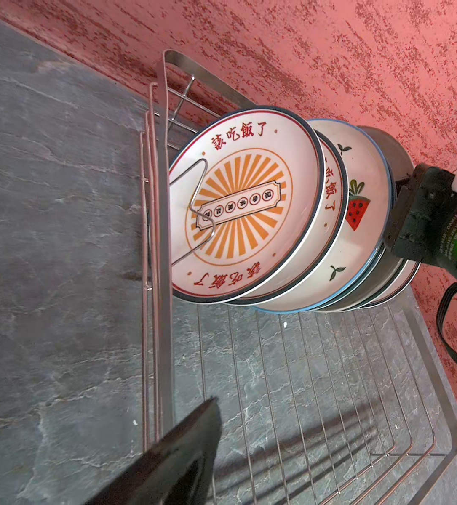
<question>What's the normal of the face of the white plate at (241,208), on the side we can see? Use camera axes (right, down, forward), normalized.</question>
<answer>x=-0.62, y=-0.32, z=-0.71</answer>
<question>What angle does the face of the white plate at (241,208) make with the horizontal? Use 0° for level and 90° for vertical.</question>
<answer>69°.</answer>
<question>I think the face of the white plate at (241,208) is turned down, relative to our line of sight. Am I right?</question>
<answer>No.</answer>
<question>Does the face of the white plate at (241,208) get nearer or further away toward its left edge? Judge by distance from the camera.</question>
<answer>Further away.</answer>
